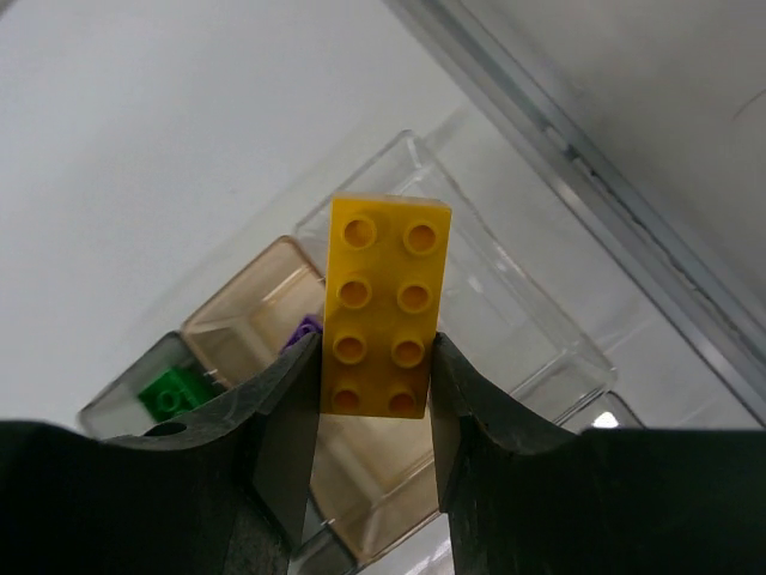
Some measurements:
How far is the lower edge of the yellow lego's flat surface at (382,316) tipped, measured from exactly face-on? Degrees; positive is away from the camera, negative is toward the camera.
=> 19
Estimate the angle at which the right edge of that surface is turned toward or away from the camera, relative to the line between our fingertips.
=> Away from the camera by 4 deg
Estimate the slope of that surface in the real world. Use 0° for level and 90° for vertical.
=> 17 deg
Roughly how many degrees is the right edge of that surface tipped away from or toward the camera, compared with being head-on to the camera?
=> Away from the camera by 2 deg
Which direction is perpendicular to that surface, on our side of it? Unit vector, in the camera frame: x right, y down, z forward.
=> (0.03, 0.27, -0.96)
